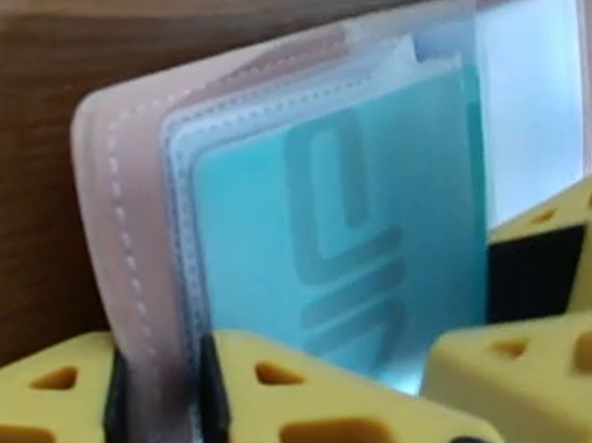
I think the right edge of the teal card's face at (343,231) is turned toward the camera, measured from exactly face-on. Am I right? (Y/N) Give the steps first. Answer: Normal (right, down, forward): [0.63, 0.11, -0.77]
Result: N
